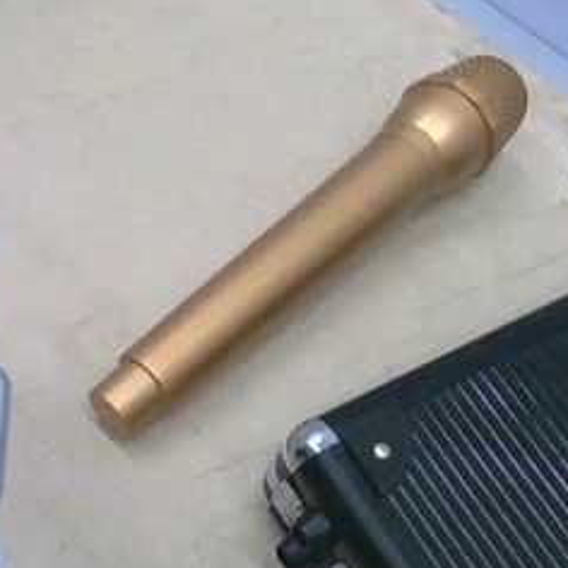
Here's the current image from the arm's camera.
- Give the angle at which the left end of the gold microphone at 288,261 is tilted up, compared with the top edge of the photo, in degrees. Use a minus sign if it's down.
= -40
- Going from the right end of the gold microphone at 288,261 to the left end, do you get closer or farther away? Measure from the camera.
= Closer.
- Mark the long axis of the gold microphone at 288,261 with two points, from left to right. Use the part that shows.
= 98,417 and 517,72
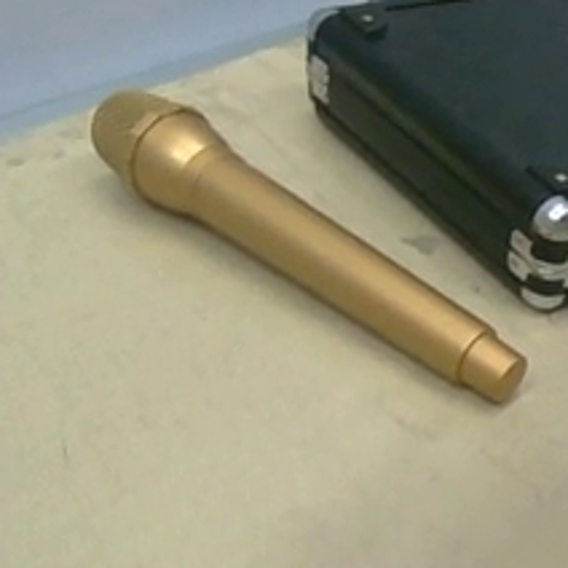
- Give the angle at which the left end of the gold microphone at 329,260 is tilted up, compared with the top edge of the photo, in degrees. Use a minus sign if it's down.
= 33
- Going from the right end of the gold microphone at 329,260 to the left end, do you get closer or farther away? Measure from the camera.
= Farther away.
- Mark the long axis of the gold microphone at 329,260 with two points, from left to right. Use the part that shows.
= 98,109 and 518,385
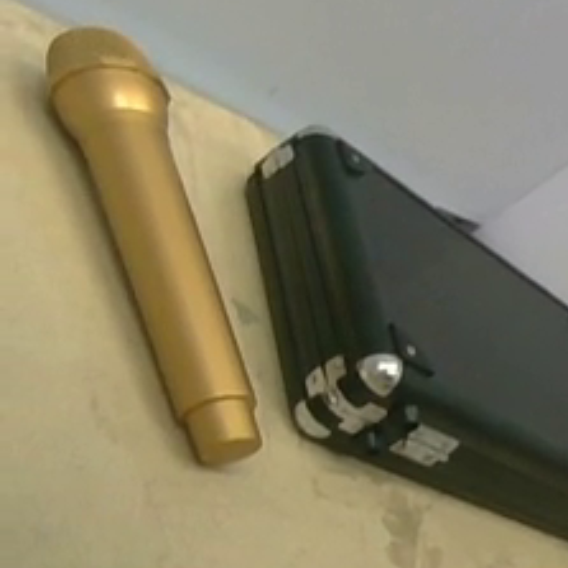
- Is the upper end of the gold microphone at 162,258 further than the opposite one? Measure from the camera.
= Yes.
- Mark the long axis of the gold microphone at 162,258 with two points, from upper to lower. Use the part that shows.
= 78,31 and 236,460
